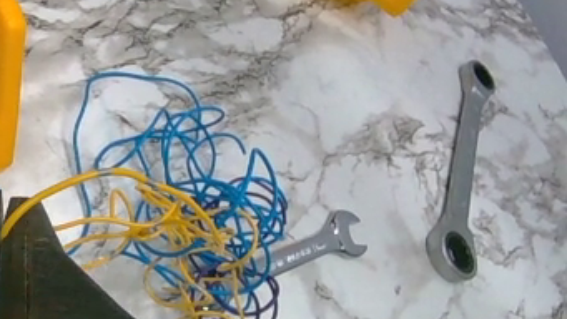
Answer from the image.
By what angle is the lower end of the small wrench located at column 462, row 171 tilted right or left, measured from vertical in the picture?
left by 9 degrees
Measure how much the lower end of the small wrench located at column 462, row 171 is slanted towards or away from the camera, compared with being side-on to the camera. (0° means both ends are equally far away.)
towards the camera by 50 degrees
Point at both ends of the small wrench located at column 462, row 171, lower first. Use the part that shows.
column 444, row 280 and column 479, row 62
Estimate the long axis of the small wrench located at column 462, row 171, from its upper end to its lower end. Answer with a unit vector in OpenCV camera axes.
(-0.26, 0.64, -0.72)
